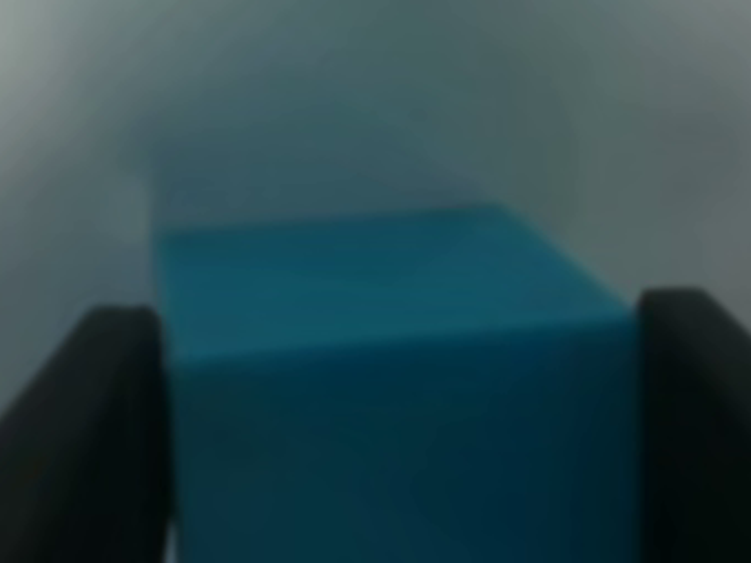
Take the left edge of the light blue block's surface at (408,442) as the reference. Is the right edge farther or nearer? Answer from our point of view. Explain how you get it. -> Normal (right, down, forward): (0.19, 0.26, -0.94)
Result: Farther
